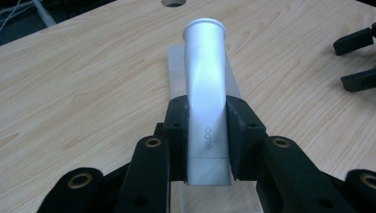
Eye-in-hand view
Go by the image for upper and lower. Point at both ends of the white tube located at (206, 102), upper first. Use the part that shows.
(203, 18) and (210, 185)
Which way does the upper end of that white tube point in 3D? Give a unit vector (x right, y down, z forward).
(-0.01, -0.95, 0.30)
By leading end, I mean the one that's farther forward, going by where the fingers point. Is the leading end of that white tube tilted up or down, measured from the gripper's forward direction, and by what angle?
Up by 54°.
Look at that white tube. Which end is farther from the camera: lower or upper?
Upper.
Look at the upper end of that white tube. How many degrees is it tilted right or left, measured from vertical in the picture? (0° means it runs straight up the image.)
Left by 2°.
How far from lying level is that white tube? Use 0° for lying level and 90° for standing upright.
17°.
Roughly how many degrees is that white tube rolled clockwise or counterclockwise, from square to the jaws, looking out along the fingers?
Counterclockwise by 1°.
